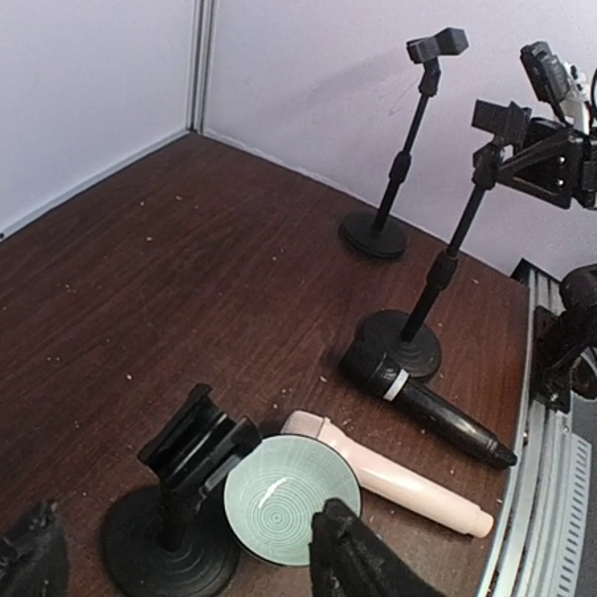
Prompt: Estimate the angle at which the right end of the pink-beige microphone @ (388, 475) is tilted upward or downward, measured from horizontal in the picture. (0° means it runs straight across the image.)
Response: downward by 31°

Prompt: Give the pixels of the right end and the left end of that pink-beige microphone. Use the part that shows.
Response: (488, 534) and (290, 415)

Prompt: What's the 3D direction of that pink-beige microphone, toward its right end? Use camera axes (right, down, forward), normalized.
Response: (0.86, 0.51, -0.04)

